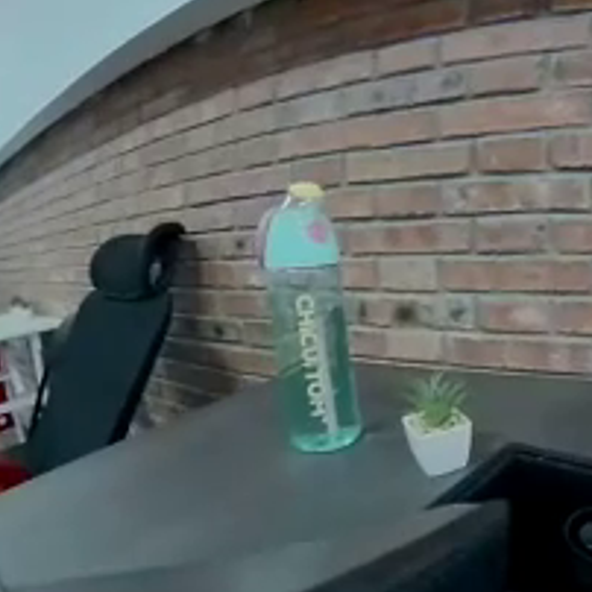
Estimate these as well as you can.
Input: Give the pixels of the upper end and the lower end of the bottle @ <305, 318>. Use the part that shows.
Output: <294, 183> and <328, 451>
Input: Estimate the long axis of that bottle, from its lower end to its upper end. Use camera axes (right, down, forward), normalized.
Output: [-0.11, -0.99, -0.07]
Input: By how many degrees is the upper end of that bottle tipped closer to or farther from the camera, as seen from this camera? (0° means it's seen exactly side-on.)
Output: Closer by 8°.
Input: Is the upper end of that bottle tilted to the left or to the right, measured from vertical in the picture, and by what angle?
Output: Left by 7°.
